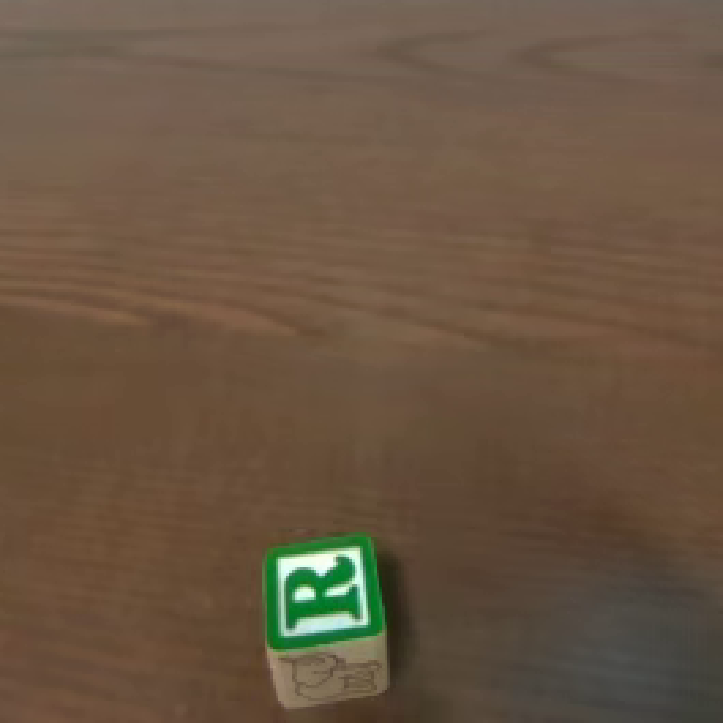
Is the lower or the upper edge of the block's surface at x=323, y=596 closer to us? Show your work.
Normal (right, down, forward): [-0.07, -0.69, -0.72]
Result: the lower edge
